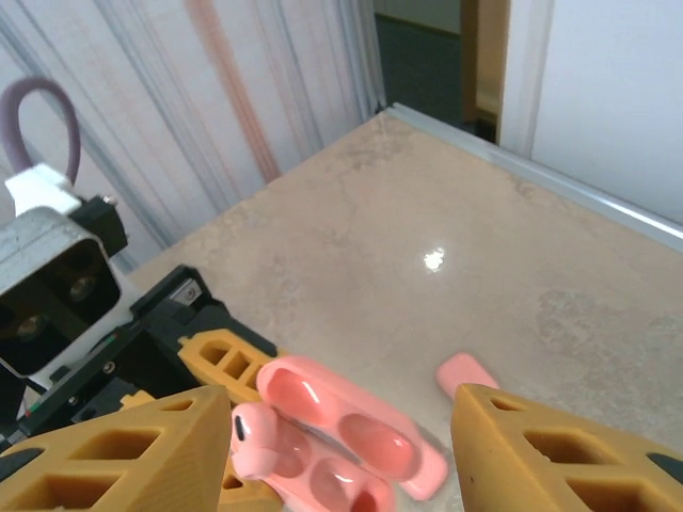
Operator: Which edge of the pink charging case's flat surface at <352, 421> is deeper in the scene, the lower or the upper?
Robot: Lower
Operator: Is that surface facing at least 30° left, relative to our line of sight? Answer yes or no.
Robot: No
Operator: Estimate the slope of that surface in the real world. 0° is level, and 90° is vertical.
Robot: 52°
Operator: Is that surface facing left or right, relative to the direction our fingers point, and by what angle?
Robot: Left by 19°
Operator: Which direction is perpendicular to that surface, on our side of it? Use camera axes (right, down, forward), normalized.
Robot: [-0.33, 0.21, -0.92]
